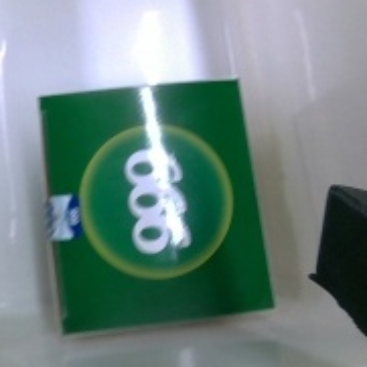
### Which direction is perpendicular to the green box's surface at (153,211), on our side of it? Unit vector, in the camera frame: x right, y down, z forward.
x=0.17, y=-0.12, z=-0.98

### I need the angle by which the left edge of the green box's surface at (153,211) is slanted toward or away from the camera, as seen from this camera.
6 degrees toward.

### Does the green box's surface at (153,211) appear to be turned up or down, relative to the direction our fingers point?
Up.

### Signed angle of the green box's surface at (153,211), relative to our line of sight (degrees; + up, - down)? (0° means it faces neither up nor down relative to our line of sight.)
3

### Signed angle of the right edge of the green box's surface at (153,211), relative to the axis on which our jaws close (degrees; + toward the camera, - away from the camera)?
0

